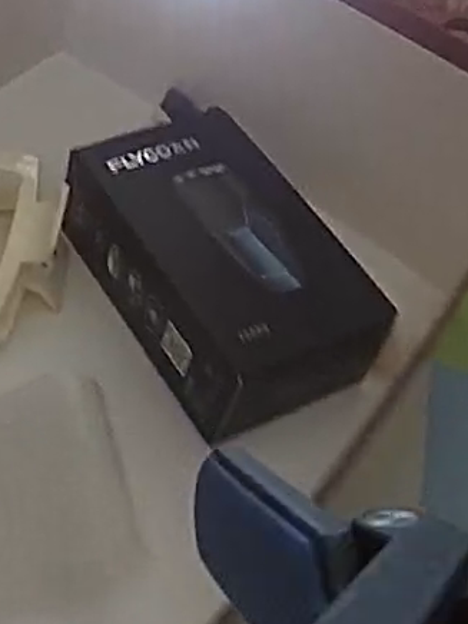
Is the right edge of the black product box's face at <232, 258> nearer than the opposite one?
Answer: no
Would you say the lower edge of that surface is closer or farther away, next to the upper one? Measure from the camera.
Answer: closer
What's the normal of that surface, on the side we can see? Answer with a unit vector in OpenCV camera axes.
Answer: (0.23, -0.62, -0.75)
